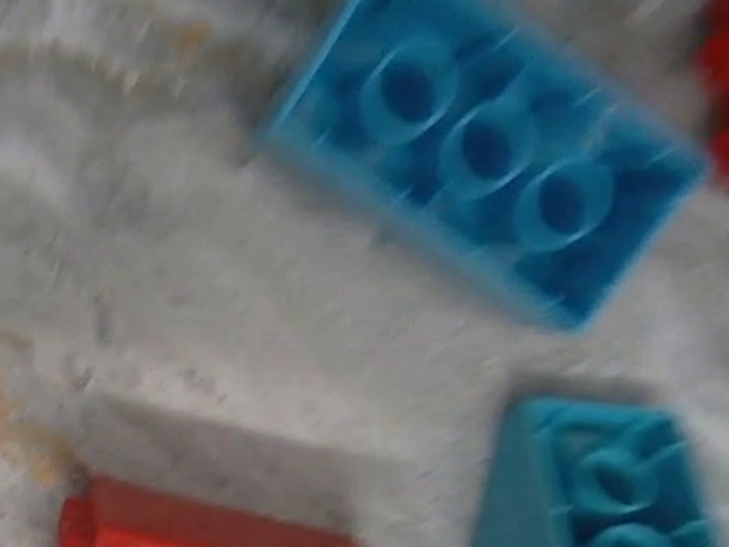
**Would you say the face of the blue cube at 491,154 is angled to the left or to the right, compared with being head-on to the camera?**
Right

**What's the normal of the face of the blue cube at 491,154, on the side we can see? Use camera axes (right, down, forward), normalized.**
[0.30, 0.13, -0.95]

